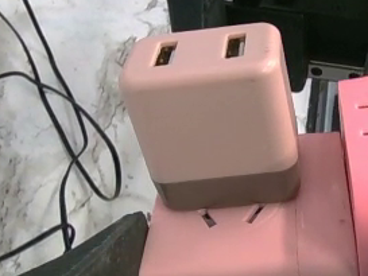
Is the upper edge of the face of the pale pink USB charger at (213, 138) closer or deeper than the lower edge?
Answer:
Closer.
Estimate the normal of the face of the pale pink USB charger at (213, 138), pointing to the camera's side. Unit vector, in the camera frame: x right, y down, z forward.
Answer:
[-0.11, 0.66, -0.74]
